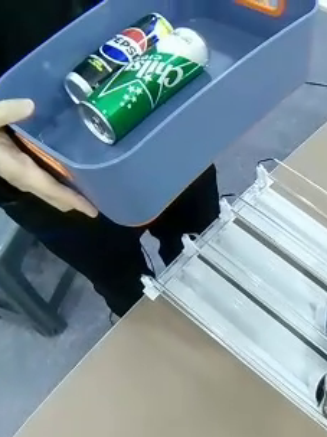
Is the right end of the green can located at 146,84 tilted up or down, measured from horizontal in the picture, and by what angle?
Up by 37 deg.
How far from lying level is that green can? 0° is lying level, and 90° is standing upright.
1 deg.
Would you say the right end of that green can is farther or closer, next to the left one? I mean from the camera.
Farther.
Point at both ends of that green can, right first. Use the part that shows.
204,42 and 90,129
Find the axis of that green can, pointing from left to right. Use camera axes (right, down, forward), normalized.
(0.70, -0.67, 0.24)
